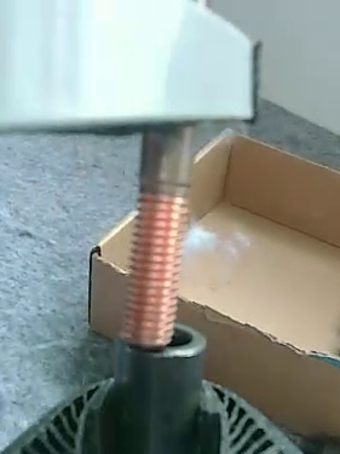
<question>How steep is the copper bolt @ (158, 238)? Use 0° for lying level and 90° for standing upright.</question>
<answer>62 deg.</answer>
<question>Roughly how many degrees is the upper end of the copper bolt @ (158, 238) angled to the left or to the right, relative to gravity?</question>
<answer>Left by 1 deg.</answer>
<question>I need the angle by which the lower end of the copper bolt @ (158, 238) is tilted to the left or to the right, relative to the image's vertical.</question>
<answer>Left by 7 deg.</answer>
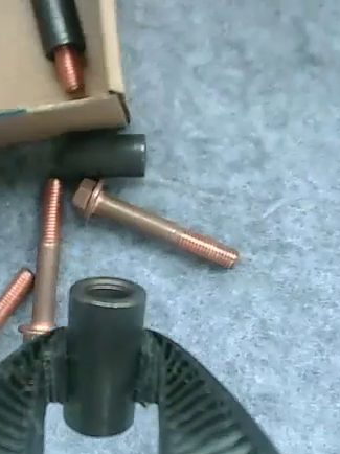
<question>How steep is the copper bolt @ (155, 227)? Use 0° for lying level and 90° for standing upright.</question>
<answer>5 deg.</answer>
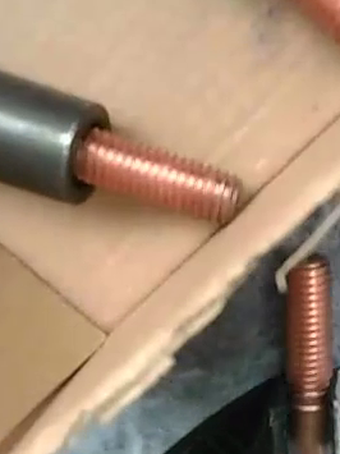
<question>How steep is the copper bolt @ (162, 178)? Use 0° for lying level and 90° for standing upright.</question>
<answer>4 deg.</answer>
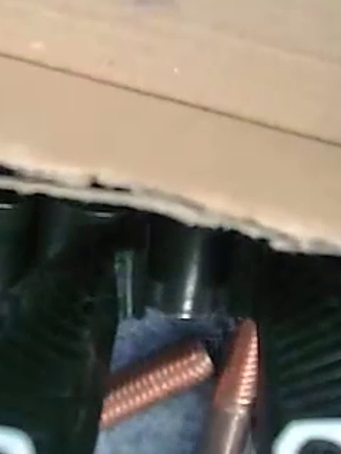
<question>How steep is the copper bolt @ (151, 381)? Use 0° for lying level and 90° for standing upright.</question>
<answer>3 deg.</answer>
